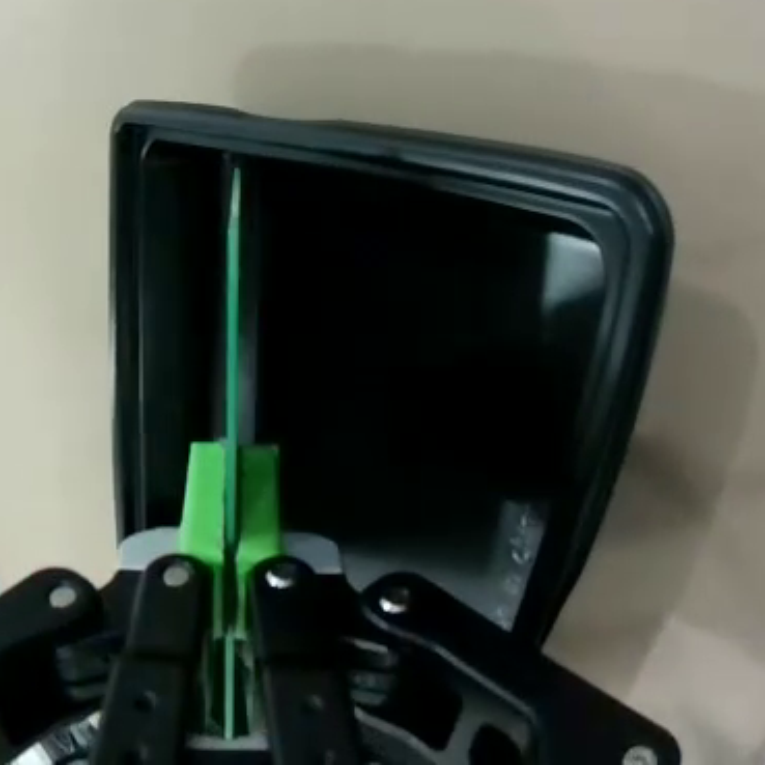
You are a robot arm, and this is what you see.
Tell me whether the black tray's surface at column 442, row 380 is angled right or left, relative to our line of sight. Left
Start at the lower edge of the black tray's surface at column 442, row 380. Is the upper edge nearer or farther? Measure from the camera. Nearer
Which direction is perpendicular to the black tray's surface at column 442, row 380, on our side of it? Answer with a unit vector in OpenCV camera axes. (-0.65, 0.24, -0.72)
